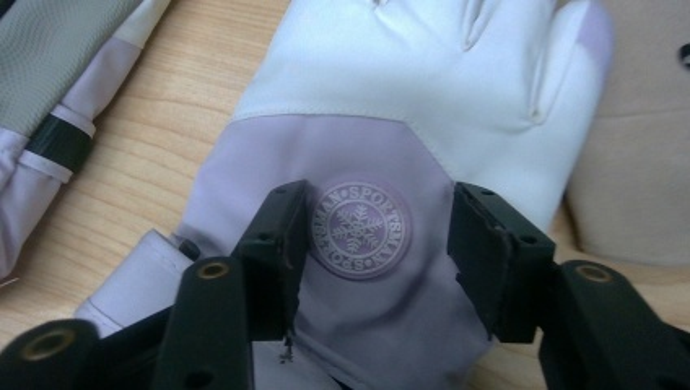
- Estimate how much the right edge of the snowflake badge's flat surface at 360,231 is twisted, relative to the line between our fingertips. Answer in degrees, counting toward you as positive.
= 9
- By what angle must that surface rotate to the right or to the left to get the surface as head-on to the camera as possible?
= Turn it 6 degrees right.
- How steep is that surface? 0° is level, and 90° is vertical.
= 15 degrees.
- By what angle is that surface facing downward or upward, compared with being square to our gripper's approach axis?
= 22 degrees up.
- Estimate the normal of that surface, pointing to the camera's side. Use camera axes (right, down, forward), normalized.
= x=-0.14, y=-0.07, z=-0.99
